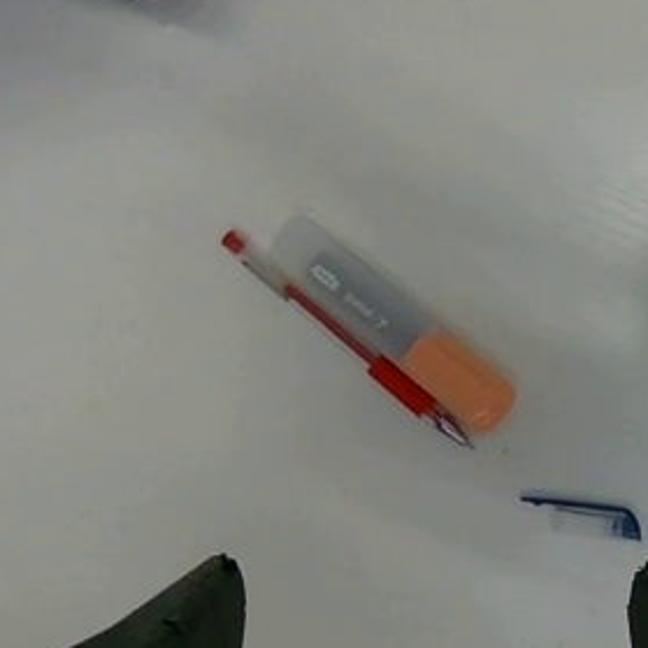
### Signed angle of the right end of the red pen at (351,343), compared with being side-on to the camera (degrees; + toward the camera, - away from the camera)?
16

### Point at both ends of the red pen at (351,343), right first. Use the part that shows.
(472,447) and (224,235)

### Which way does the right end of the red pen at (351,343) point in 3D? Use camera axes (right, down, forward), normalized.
x=0.72, y=0.62, z=-0.31

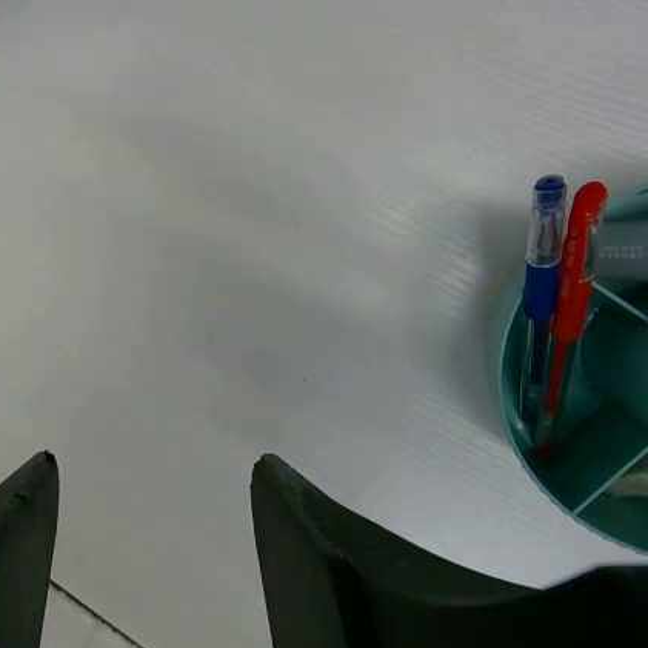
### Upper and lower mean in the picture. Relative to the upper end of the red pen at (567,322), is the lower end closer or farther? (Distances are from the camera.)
farther

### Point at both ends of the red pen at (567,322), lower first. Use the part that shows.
(544,454) and (592,182)

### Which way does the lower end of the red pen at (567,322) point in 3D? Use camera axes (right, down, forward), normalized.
x=0.15, y=0.72, z=0.68

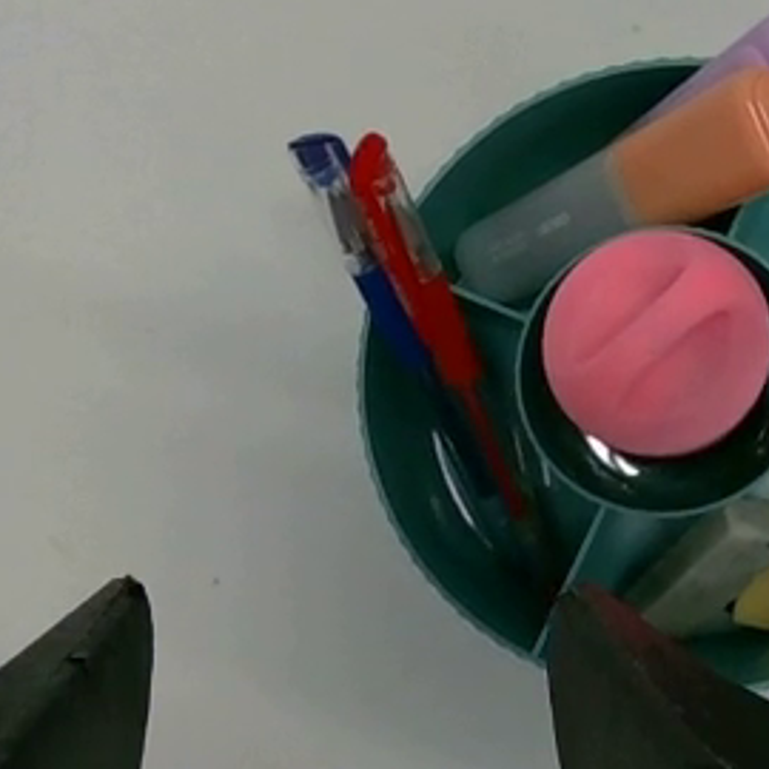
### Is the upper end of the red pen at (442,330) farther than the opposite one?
no

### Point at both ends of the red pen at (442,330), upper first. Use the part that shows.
(358,138) and (523,519)

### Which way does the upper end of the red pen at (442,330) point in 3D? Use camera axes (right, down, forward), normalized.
x=-0.37, y=-0.76, z=-0.54

